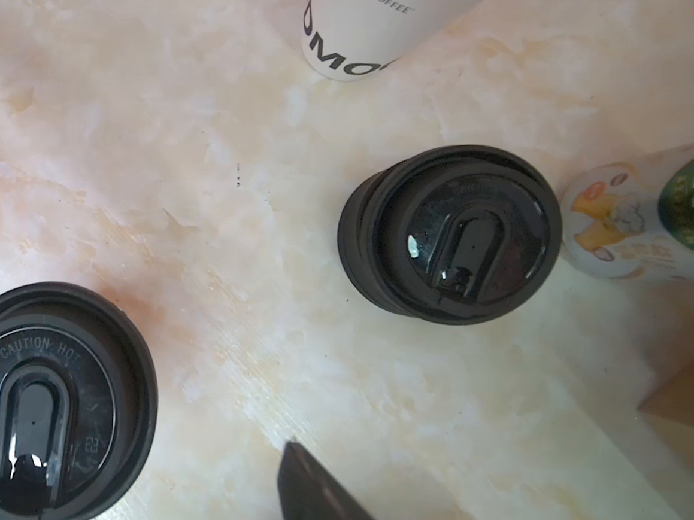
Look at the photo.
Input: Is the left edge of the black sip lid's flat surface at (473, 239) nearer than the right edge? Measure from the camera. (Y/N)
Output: Y
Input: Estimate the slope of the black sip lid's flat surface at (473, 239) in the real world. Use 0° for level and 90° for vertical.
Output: 9 degrees
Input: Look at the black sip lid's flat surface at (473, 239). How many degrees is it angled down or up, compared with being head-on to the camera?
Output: 4 degrees down
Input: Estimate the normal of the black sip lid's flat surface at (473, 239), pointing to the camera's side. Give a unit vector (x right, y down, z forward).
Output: [0.30, 0.10, -0.95]
